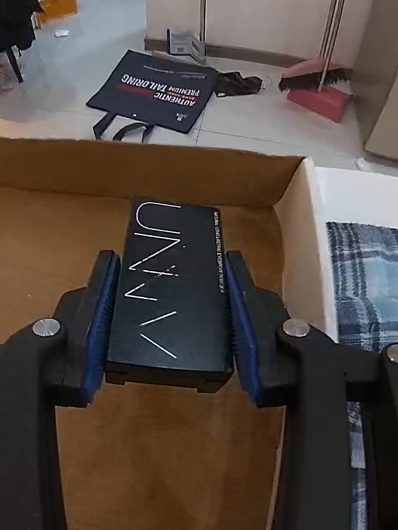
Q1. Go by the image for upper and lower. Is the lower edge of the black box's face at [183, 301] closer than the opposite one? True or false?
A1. true

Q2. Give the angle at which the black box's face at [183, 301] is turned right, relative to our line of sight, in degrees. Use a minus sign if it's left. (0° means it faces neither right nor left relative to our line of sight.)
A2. 8

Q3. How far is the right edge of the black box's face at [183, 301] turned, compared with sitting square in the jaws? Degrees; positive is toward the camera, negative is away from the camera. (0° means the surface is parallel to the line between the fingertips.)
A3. -5

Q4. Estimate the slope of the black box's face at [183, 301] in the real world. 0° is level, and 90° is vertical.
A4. 18°

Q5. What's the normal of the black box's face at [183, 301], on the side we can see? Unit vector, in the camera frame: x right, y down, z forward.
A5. (0.16, -0.60, -0.79)

